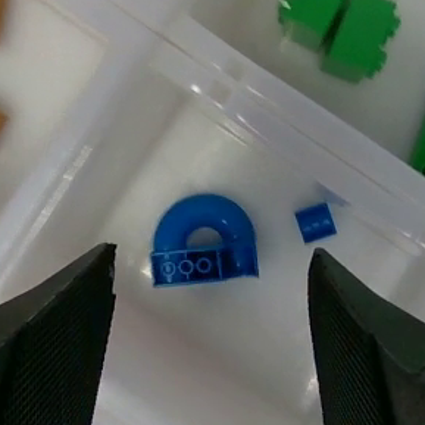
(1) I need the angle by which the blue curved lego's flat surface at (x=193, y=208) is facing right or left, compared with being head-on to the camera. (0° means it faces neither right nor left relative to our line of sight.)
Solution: right by 3°
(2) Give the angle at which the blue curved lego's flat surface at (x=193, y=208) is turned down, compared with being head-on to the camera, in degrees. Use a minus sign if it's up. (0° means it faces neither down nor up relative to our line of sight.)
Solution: -4
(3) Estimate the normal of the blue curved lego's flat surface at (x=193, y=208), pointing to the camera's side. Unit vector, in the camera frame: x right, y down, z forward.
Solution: [0.08, -0.06, -0.99]
